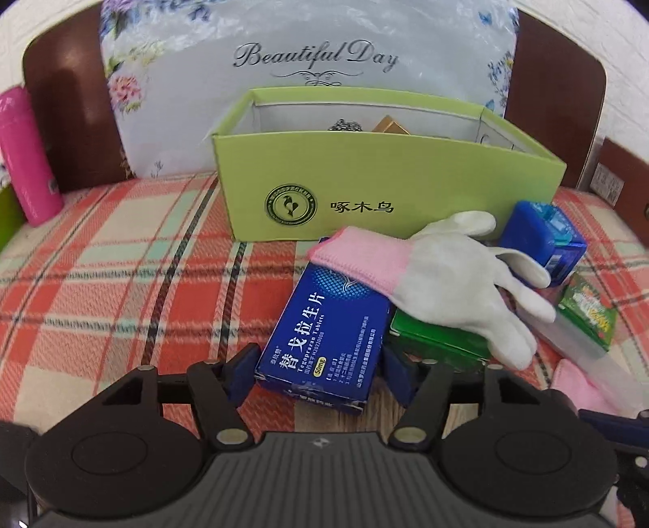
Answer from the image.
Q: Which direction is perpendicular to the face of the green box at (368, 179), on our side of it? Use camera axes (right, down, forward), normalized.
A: [0.06, 0.70, -0.71]
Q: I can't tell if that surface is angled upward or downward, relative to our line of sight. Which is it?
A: downward
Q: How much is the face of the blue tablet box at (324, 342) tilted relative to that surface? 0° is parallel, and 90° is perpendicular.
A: 90 deg
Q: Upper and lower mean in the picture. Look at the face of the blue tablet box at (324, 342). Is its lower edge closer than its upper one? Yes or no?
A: yes
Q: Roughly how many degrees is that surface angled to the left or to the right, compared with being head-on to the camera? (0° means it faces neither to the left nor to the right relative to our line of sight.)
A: 1 deg to the right
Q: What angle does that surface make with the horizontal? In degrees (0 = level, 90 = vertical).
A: 1 deg
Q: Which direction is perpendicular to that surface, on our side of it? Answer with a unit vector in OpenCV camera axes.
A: [0.02, -0.71, -0.70]
